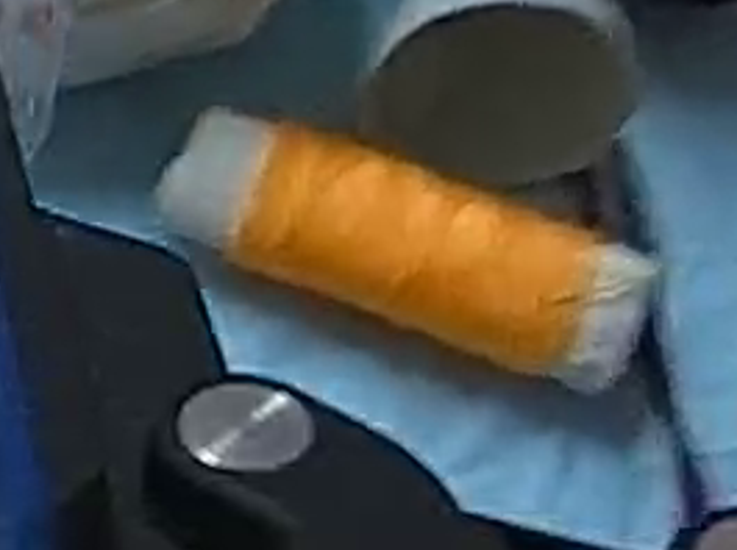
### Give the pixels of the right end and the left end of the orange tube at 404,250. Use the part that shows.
640,336 and 169,159

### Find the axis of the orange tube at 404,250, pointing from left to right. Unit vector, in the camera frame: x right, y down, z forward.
[0.92, 0.37, 0.10]

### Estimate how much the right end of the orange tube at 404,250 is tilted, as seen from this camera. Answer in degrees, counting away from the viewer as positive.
7

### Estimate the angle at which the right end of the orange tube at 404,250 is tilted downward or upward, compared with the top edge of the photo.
down by 21°

